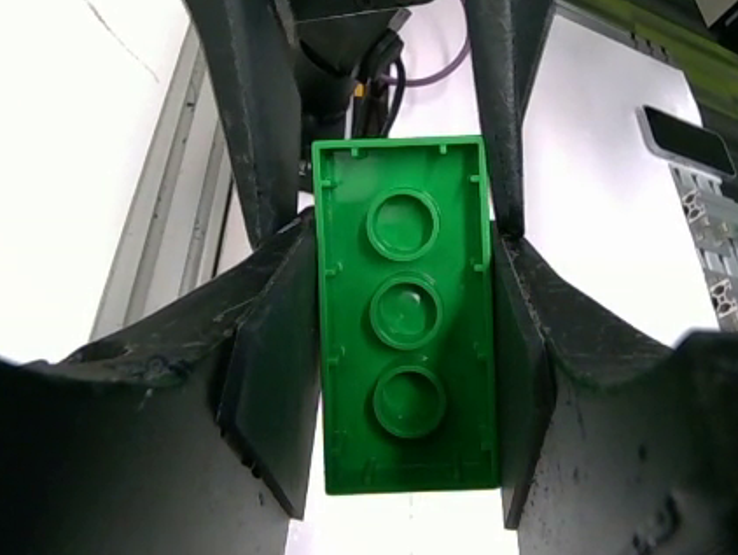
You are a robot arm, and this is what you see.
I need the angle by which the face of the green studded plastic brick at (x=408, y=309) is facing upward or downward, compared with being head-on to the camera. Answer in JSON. {"direction": "down", "degrees": 6}
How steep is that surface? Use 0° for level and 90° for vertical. 41 degrees
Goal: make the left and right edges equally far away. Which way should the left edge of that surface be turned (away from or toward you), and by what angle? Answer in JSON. {"turn": "toward", "degrees": 1}
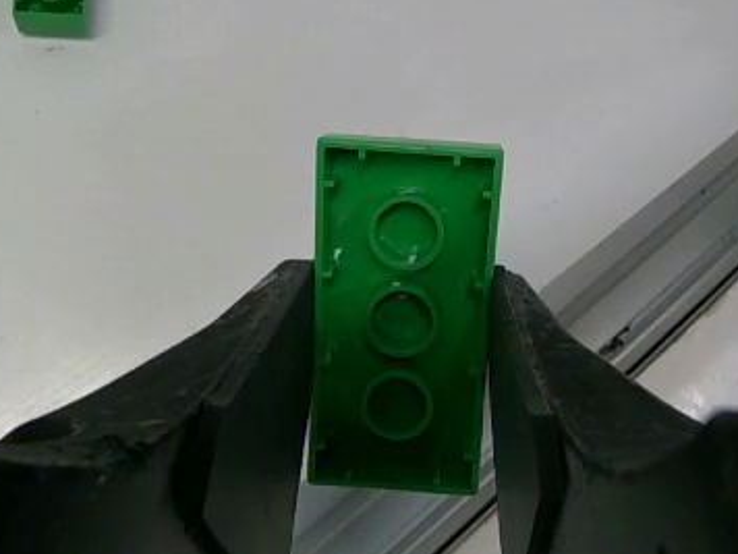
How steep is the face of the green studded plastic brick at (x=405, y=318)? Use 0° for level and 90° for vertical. 32 degrees
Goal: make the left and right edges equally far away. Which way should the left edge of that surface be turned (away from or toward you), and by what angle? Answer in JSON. {"turn": "toward", "degrees": 3}
